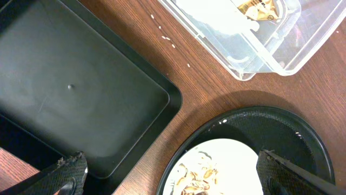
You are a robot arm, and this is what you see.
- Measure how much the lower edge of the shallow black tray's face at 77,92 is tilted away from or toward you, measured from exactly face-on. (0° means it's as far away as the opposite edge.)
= 1° away from me.
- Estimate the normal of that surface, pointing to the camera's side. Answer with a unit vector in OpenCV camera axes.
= [0.23, 0.04, -0.97]
